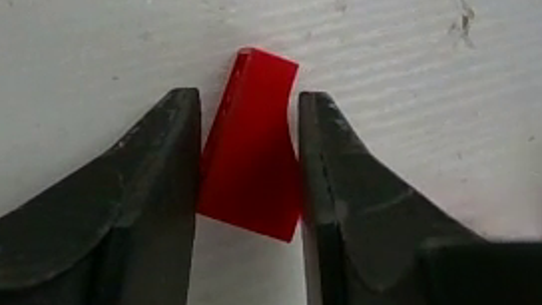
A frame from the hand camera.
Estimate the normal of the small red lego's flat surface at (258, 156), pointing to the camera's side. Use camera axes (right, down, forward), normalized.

(0.19, 0.02, -0.98)

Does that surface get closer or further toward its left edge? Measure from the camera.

closer

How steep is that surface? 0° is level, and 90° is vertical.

6°

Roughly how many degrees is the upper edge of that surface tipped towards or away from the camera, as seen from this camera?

towards by 2°

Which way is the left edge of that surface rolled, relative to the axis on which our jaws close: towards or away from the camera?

towards

